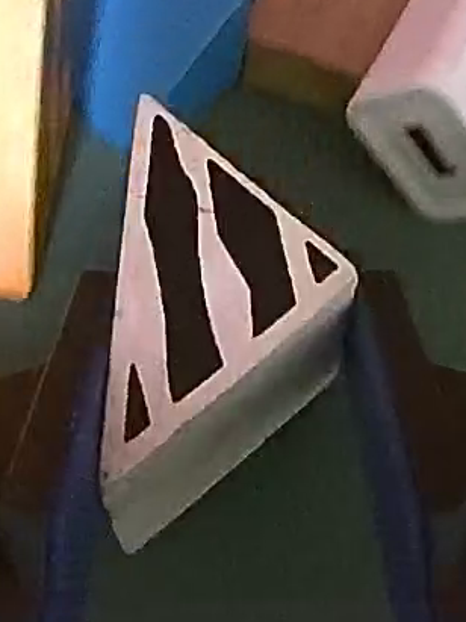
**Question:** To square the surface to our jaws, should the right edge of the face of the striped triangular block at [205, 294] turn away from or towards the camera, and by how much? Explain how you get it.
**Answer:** Normal (right, down, forward): [-0.04, -0.42, -0.91]
Line between the fingertips: [1.00, 0.00, 0.00]
Result: Turn it 2 degrees away from the camera.

